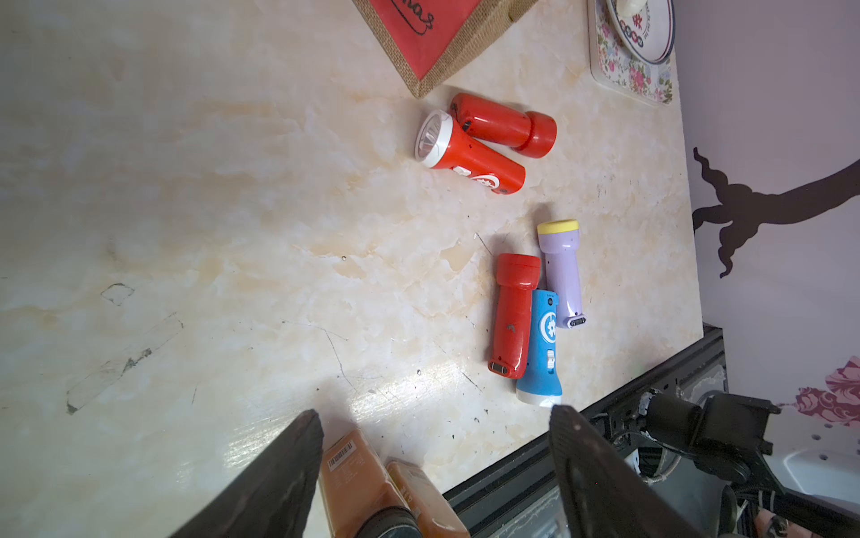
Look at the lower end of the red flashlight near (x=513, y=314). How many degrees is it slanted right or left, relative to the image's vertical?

6° left

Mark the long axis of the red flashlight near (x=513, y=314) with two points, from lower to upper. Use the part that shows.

(x=507, y=377) and (x=519, y=254)

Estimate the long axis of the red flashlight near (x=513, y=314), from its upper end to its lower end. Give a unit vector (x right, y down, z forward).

(-0.11, 0.99, 0.00)

